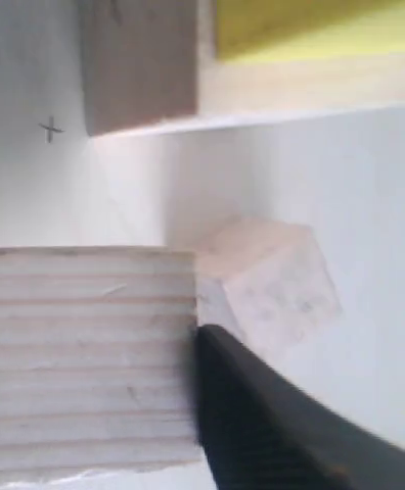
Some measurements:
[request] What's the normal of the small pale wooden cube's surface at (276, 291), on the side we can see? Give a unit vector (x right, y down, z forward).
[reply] (0.53, 0.17, -0.83)
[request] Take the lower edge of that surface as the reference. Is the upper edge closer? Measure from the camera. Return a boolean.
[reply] true
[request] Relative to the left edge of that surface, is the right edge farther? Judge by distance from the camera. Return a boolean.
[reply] true
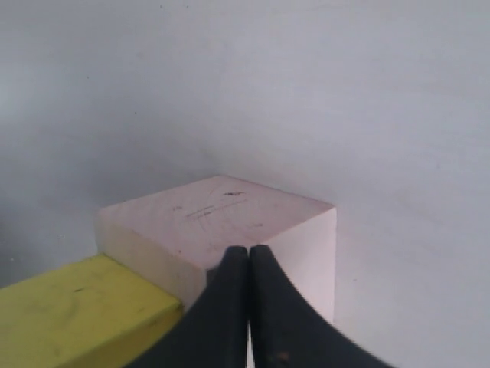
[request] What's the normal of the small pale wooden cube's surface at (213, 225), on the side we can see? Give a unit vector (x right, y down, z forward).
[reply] (0.00, -0.95, -0.32)
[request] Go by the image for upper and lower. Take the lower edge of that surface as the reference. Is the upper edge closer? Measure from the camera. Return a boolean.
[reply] false
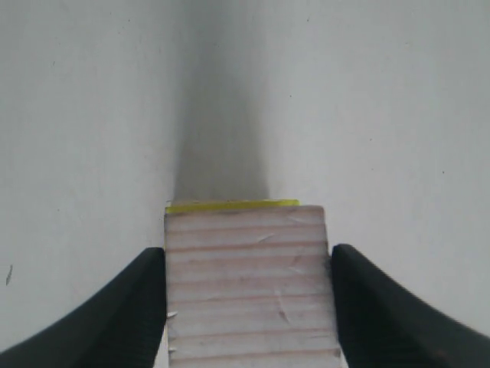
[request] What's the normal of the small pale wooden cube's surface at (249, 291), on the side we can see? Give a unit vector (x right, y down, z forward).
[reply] (0.12, -0.15, -0.98)
